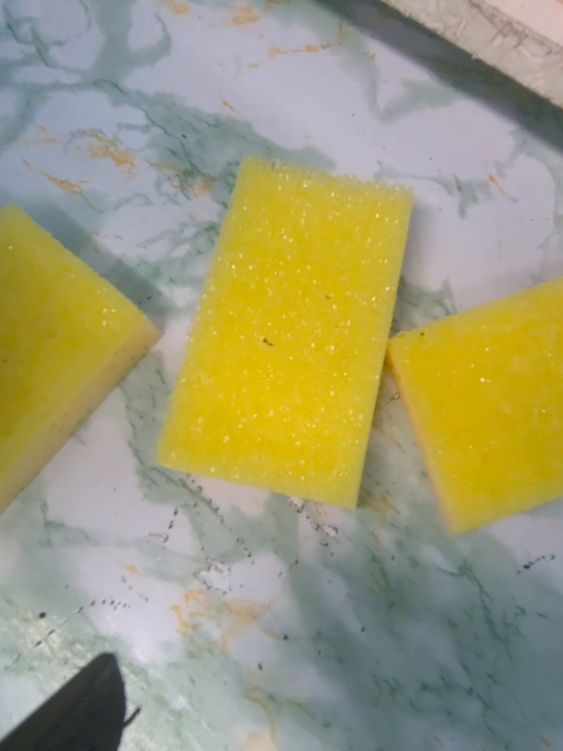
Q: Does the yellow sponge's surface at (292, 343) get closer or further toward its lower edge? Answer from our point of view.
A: Closer
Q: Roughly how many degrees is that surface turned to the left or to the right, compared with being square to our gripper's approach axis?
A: Right by 1°
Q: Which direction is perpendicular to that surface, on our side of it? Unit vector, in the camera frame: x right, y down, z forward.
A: x=-0.11, y=-0.34, z=-0.93
